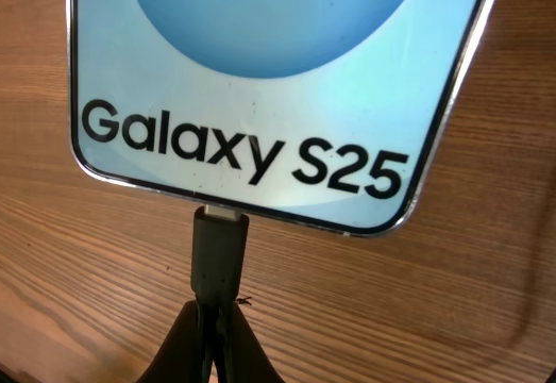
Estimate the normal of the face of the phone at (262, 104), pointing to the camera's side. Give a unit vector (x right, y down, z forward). x=-0.05, y=0.26, z=-0.96
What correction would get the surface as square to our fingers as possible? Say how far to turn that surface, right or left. turn it right by 13 degrees
